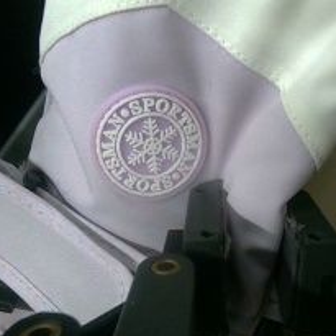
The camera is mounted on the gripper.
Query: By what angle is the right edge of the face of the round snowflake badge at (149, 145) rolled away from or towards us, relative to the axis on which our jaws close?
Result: 0°
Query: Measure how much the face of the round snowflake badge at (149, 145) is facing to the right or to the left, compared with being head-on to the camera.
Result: To the left by 9°
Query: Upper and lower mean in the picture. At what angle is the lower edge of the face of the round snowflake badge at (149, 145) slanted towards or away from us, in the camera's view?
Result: Away from us by 7°
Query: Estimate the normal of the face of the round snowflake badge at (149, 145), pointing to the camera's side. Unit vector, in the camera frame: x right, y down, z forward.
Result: (-0.11, 0.18, -0.98)
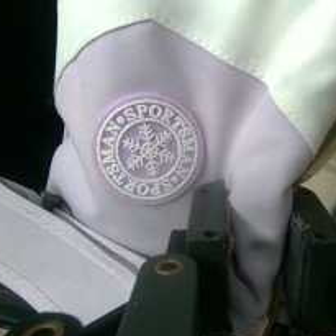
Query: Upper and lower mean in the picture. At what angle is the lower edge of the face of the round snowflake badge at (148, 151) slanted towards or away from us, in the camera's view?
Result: Away from us by 5°
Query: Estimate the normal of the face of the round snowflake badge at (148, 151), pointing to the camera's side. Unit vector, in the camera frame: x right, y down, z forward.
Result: (-0.23, 0.12, -0.97)
